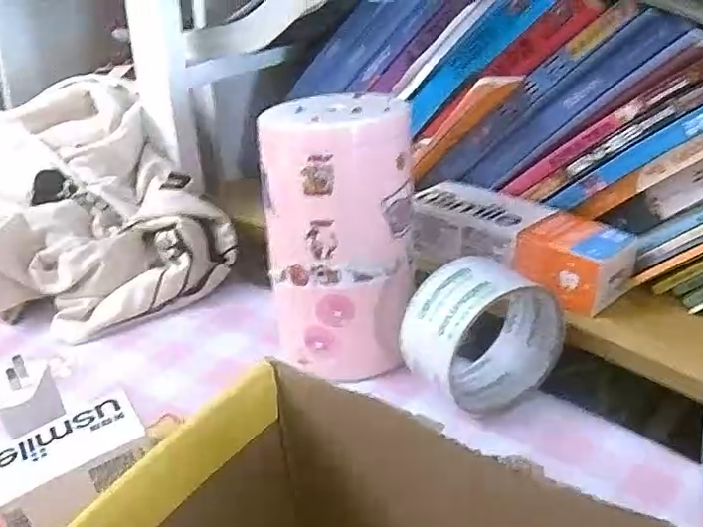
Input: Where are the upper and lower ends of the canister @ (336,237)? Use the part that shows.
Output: (329,94) and (346,382)
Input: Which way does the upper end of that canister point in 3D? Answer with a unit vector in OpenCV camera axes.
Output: (-0.06, -0.91, -0.40)
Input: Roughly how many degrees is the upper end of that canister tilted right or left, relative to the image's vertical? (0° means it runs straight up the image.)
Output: 3 degrees left.
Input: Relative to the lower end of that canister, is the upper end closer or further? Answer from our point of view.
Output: Closer.
